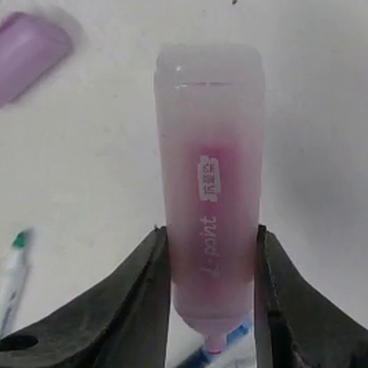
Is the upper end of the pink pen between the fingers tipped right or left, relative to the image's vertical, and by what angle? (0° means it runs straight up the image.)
2° left.

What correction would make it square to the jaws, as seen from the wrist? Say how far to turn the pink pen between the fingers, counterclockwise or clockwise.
0°.

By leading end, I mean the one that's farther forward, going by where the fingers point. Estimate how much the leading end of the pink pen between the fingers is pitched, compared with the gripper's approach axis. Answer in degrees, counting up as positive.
75

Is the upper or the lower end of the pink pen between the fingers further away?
Lower.

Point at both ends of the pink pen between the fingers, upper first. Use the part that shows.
(205, 44) and (214, 352)

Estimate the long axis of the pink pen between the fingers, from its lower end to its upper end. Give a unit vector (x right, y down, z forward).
x=-0.05, y=-0.81, z=-0.58

